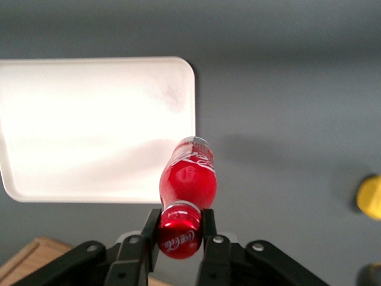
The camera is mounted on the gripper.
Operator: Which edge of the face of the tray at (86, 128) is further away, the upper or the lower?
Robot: Lower
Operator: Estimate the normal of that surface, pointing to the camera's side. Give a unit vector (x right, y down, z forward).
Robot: (-0.04, 0.24, -0.97)
